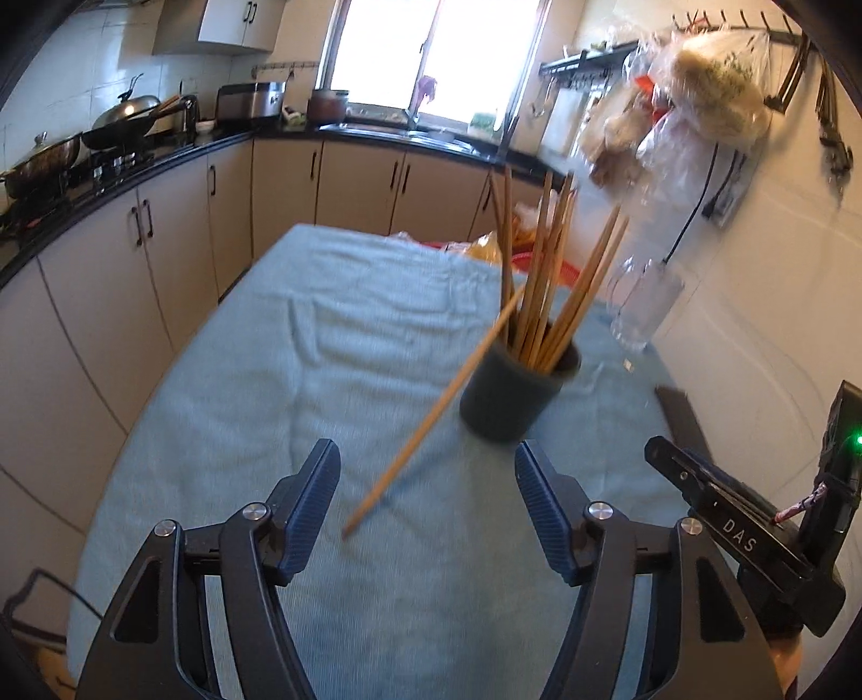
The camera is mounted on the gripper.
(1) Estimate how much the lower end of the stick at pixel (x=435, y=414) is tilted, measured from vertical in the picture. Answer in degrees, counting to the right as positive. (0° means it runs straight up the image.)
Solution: -36
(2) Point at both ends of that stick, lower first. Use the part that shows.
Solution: (x=341, y=537) and (x=524, y=286)
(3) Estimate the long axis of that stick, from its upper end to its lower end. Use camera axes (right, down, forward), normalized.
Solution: (-0.59, 0.77, -0.25)
